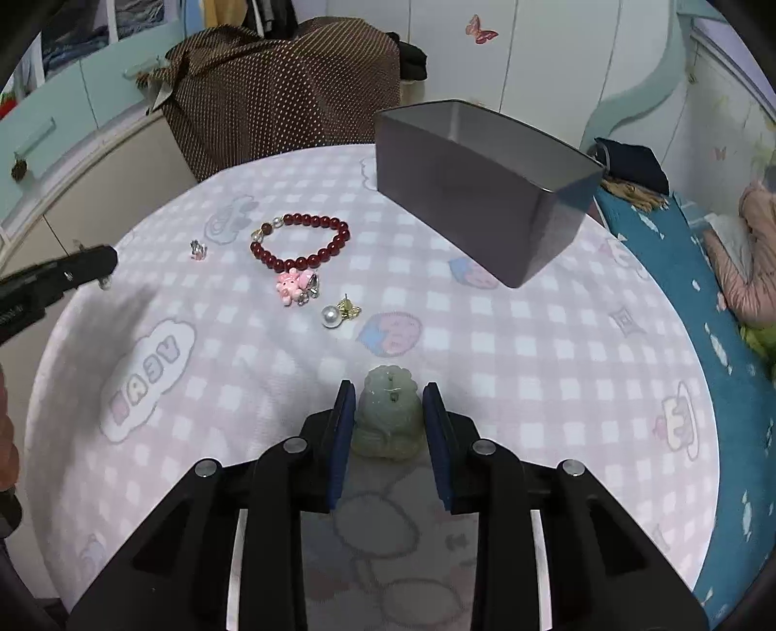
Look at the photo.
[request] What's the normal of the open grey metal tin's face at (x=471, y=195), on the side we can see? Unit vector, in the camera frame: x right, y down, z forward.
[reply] (-0.80, 0.50, -0.35)
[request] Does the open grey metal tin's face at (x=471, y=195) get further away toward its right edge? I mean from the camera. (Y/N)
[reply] N
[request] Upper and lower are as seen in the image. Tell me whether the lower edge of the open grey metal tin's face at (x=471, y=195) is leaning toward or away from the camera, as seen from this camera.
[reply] Away from the camera.
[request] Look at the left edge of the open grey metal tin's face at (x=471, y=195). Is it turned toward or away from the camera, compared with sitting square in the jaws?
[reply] Away from the camera.
